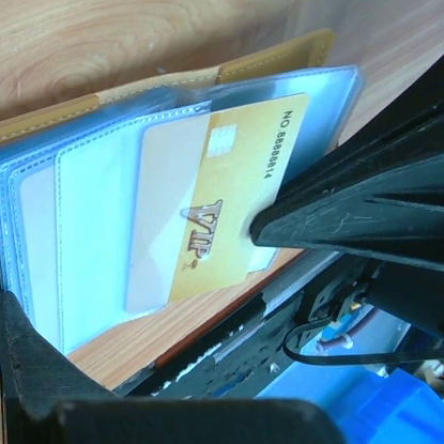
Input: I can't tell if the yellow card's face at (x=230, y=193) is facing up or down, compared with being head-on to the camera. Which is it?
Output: Down
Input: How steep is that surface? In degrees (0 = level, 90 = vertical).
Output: 20 degrees
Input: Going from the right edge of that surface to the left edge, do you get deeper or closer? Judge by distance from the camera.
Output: Closer
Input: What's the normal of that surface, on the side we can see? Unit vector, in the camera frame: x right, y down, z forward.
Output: (0.54, 0.59, -0.60)
